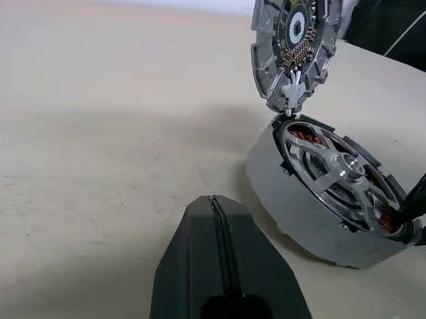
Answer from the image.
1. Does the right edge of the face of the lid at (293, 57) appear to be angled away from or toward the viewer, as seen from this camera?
Away
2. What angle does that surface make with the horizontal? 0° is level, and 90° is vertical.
77 degrees
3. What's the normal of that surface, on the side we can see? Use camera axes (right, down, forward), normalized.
(0.32, 0.39, -0.86)
